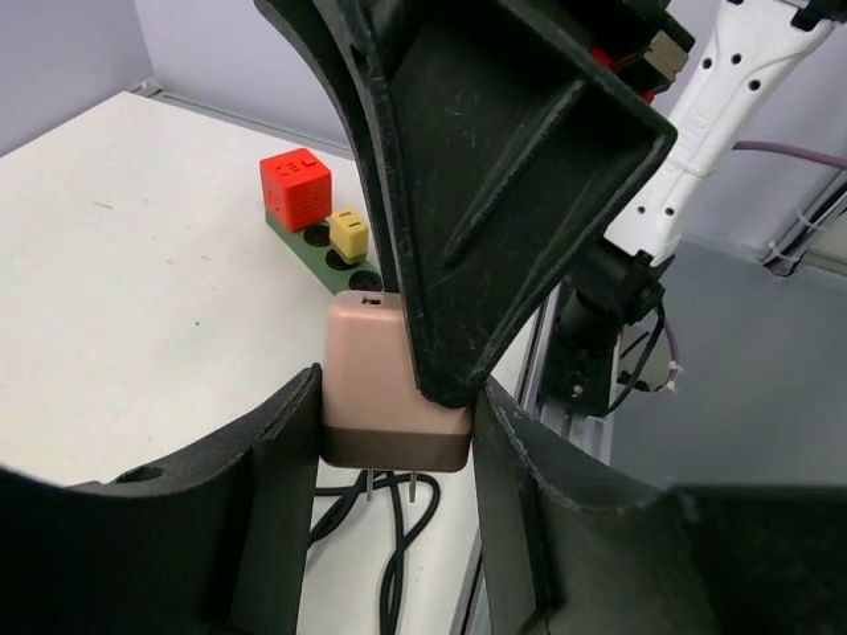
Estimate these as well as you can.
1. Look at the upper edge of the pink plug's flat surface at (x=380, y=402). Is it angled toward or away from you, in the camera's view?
toward me
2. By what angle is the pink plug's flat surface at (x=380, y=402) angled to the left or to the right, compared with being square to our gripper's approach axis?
0 degrees
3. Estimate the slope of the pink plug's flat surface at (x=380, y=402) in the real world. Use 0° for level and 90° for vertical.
54 degrees
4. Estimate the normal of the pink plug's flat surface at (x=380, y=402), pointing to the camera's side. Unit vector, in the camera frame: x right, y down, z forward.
x=0.00, y=0.20, z=-0.98
